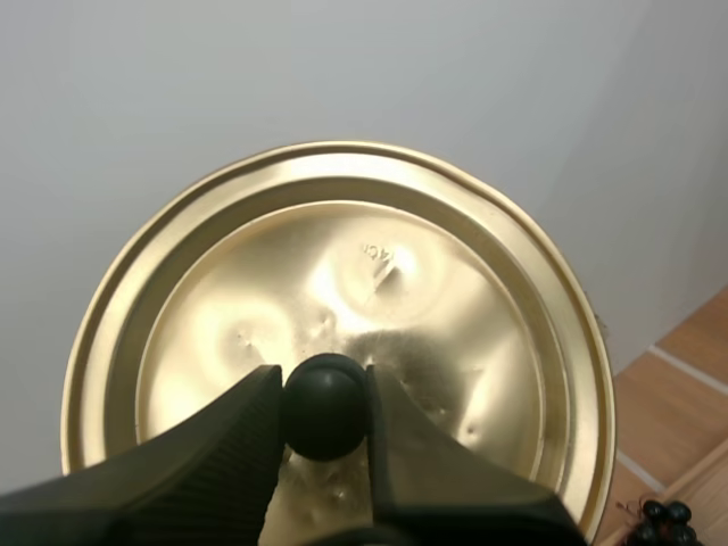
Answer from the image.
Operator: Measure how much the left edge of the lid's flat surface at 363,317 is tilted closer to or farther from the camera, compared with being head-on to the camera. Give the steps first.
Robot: Normal (right, down, forward): (-0.06, -0.10, -0.99)
Result: farther by 3 deg
